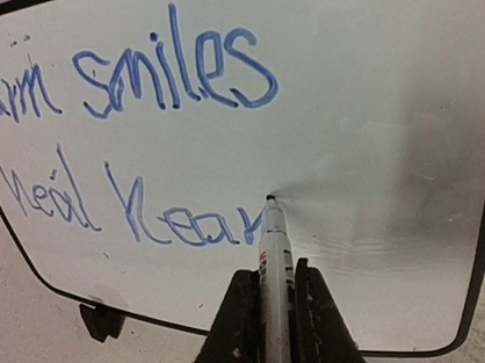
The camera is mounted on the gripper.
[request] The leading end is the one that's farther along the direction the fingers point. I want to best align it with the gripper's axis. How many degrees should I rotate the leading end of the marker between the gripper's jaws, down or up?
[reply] Turn it up by 23 deg
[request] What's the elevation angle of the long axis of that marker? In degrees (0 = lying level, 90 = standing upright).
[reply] 44 deg
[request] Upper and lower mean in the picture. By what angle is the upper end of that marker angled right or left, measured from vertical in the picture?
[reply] Left by 1 deg
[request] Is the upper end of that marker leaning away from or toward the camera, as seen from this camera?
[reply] Away
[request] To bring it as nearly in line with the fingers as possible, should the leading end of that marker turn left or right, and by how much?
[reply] 0 deg
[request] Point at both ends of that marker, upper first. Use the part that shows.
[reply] 274,195 and 276,362
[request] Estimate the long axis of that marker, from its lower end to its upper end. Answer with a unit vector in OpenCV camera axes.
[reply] x=0.08, y=-0.28, z=0.96
